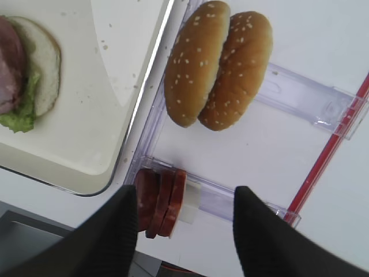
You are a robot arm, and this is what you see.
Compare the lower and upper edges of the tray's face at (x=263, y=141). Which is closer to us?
The upper edge

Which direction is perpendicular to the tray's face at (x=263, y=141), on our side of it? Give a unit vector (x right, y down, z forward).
(-0.06, 0.33, -0.94)

